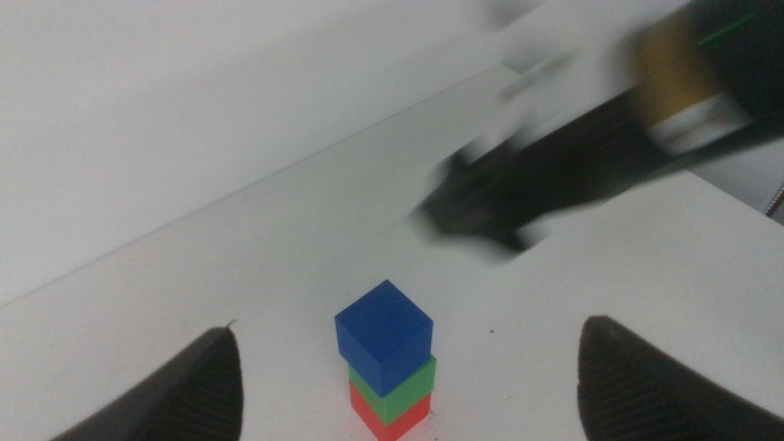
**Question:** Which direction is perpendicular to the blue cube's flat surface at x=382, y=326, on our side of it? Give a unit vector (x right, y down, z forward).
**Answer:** x=0.00, y=-0.63, z=-0.78

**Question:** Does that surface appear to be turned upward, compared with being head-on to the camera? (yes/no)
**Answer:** yes

